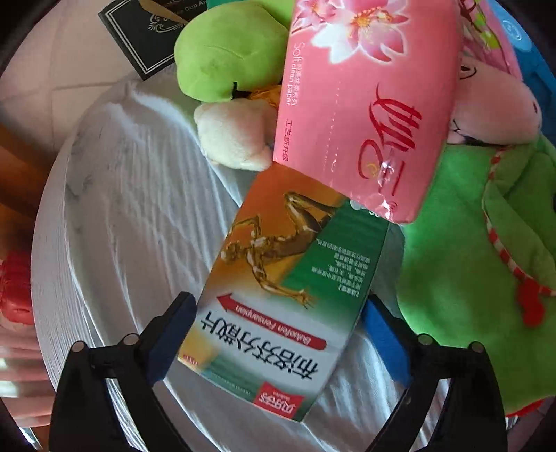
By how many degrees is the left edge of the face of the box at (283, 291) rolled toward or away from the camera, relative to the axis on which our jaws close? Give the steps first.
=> Normal (right, down, forward): (-0.14, -0.29, -0.95)
Line between the fingertips: (1.00, 0.01, 0.02)
Result: 9° away from the camera
